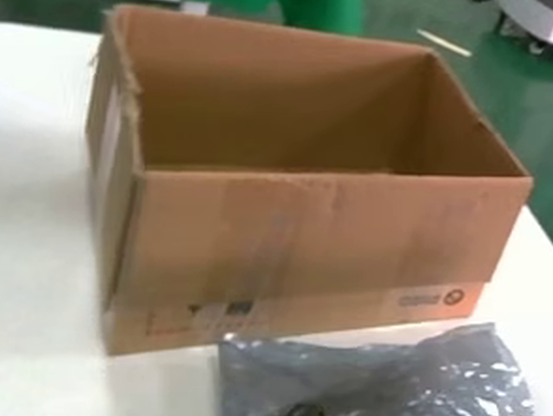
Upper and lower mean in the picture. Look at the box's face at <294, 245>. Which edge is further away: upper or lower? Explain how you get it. Normal (right, down, forward): x=0.22, y=0.65, z=-0.73
Result: the lower edge
